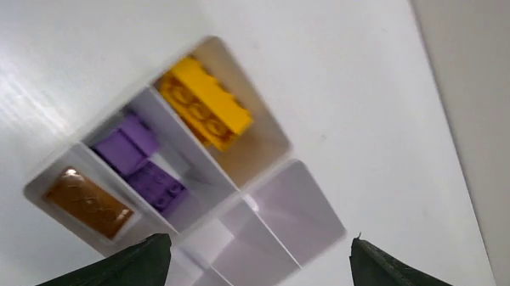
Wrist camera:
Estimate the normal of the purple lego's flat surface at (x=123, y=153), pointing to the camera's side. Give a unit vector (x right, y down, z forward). (0.55, 0.12, -0.83)
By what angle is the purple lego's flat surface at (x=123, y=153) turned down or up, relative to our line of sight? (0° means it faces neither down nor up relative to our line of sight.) down by 8°
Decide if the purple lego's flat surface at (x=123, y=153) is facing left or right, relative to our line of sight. right
